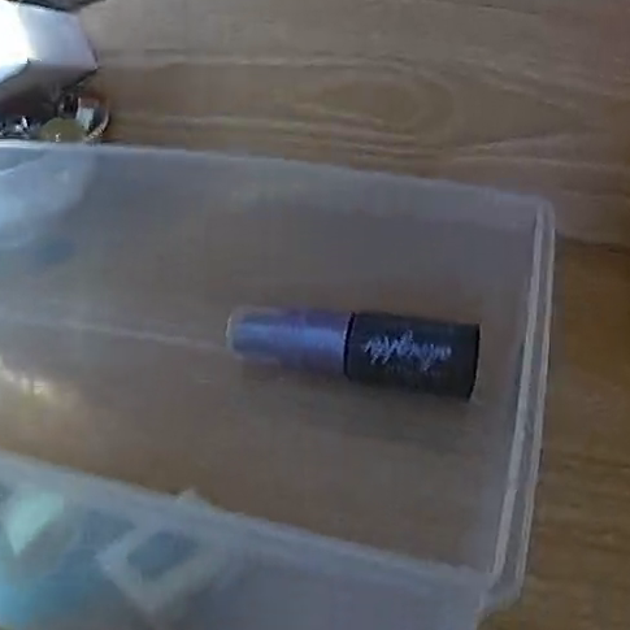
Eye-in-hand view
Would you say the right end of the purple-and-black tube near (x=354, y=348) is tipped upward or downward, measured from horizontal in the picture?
downward
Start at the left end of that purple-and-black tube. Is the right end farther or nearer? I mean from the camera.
nearer
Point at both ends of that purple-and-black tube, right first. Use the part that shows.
(x=478, y=367) and (x=229, y=331)
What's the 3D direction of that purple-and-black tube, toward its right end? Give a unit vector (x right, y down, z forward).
x=0.94, y=0.12, z=-0.31
